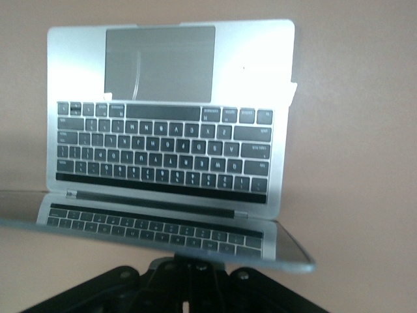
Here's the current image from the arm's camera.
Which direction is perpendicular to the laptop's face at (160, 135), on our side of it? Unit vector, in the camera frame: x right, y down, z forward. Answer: x=-0.21, y=0.06, z=-0.98
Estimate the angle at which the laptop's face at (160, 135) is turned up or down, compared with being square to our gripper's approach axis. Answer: Up by 3 deg.
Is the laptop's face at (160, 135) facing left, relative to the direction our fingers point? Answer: Yes.
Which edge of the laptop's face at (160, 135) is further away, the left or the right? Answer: Left.
